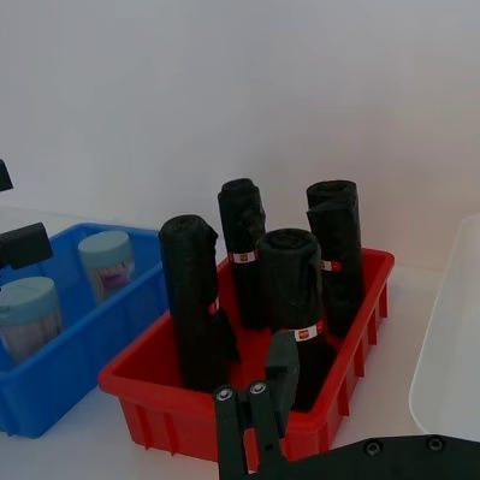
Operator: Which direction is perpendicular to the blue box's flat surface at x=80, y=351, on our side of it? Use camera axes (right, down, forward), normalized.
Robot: [0.87, 0.17, -0.47]
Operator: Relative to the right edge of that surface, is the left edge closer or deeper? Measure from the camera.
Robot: Closer.
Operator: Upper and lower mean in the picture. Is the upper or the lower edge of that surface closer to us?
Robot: Upper.
